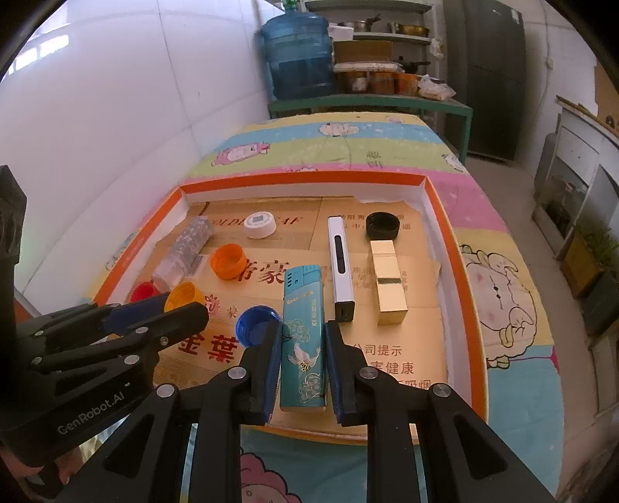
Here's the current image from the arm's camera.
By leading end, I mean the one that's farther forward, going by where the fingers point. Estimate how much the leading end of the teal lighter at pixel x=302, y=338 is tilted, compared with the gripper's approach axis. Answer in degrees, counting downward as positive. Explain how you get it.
Ends: upper x=303, y=265; lower x=302, y=411
Axis, lower to upper (right, down, forward): x=-0.01, y=-0.78, z=0.63
Fingers: x=-0.02, y=-0.20, z=0.98
Result: -40
